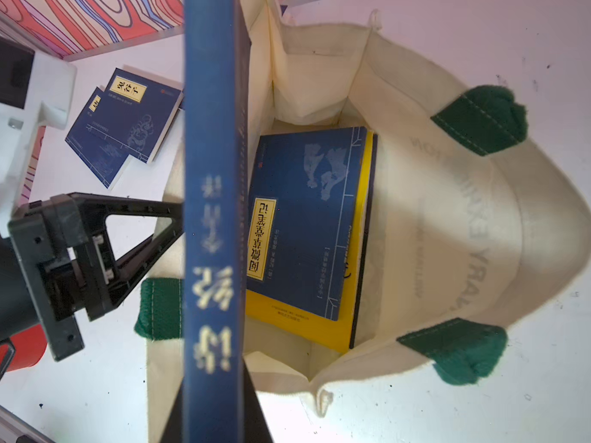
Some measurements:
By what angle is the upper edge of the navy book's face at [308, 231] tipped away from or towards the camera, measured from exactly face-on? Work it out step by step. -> Normal (right, down, forward): x=-0.22, y=-0.12, z=-0.97
Result: away by 5 degrees
